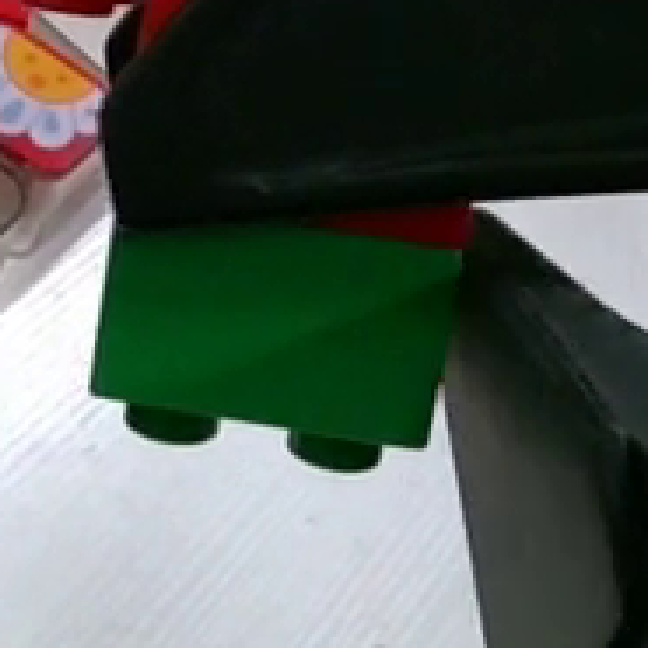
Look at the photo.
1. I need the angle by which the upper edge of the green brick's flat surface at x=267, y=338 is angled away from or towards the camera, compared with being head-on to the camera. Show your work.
Normal (right, down, forward): (0.02, 0.29, -0.96)
Result: 18 deg towards.
